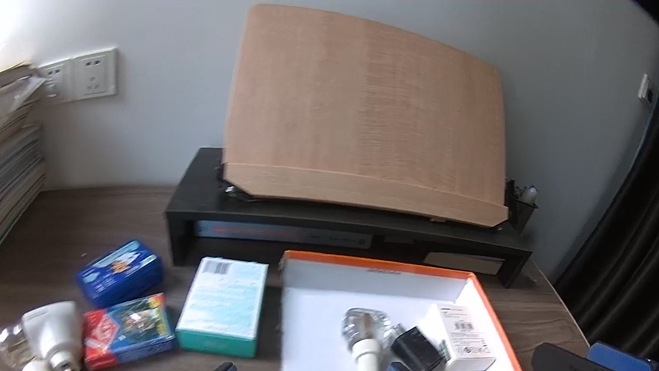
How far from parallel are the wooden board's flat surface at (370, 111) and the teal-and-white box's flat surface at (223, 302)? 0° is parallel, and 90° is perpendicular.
56 deg.
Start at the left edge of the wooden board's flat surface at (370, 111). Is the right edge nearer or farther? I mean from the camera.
Farther.
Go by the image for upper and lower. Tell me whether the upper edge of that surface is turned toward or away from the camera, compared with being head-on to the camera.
Away.
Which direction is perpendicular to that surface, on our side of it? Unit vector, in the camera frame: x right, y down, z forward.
x=0.22, y=-0.12, z=-0.97
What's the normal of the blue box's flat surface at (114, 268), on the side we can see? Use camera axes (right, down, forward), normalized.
x=0.22, y=-0.88, z=-0.42
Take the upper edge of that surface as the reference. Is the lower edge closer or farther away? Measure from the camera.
Closer.
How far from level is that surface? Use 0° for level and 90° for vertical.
1 deg.
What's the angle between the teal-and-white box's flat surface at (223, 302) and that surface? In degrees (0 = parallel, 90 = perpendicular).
1 deg.
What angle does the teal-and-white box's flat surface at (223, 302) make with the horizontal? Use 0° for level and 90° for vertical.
1 deg.
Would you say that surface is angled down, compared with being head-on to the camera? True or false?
False.
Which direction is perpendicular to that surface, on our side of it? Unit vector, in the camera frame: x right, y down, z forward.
x=0.19, y=-0.89, z=-0.42
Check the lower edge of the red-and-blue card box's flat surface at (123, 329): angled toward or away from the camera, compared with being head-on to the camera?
Toward.
